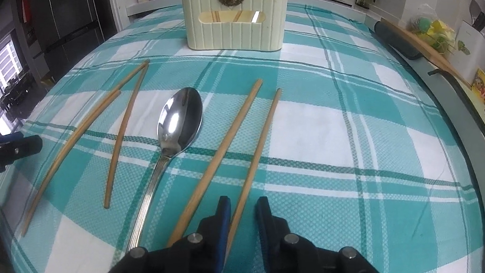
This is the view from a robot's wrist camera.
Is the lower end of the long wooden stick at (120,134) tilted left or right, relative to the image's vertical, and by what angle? 16 degrees left
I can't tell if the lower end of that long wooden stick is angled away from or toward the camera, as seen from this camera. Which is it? toward
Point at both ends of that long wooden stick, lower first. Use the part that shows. (106,208) and (147,64)
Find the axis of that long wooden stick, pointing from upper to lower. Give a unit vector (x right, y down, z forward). [0.20, 0.73, -0.65]
